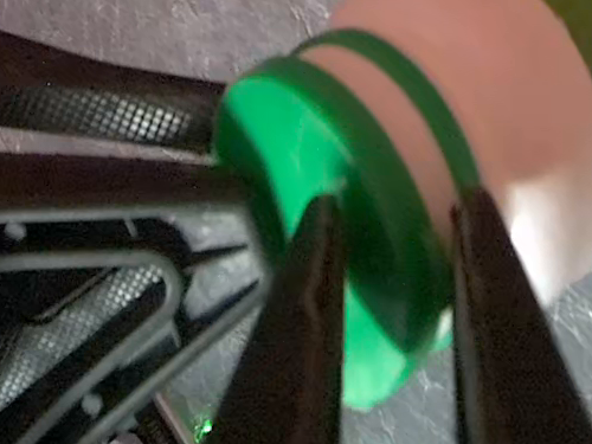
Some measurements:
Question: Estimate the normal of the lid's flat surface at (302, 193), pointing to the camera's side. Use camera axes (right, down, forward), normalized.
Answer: [-0.74, 0.37, -0.56]

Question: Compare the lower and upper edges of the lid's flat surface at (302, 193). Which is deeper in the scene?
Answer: The lower edge

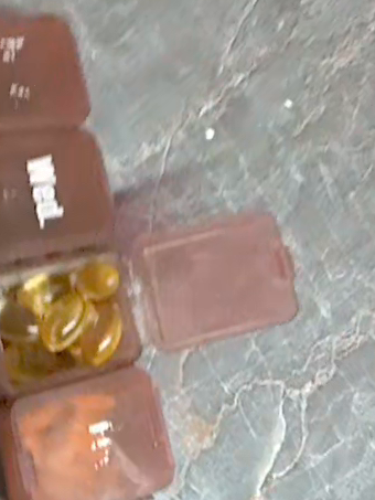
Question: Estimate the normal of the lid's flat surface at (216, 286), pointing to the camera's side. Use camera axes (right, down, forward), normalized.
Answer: [0.12, -0.13, -0.98]

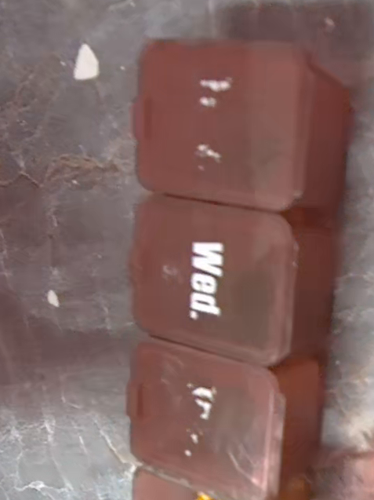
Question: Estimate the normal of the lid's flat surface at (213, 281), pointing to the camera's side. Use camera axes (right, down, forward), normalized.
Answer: [-0.65, 0.04, -0.76]

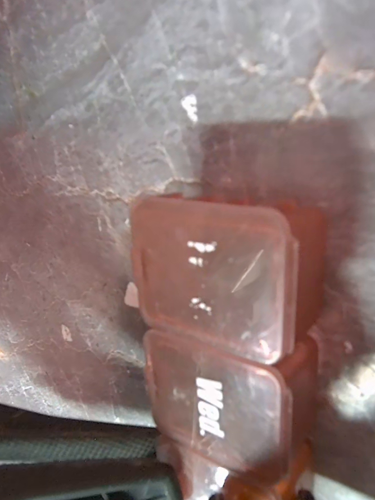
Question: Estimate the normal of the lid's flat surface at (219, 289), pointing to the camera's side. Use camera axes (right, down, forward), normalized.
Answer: [-0.65, 0.19, -0.74]

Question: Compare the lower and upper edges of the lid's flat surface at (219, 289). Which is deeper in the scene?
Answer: The lower edge

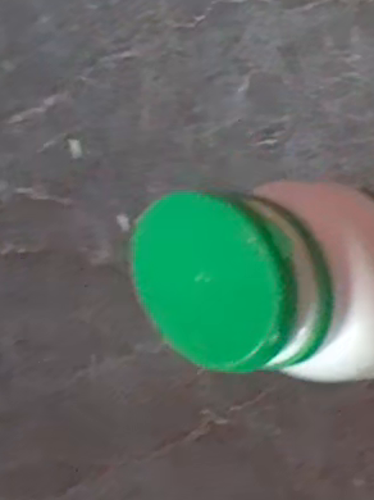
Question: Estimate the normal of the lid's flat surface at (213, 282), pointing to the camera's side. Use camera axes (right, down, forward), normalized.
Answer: [-0.74, 0.07, -0.66]

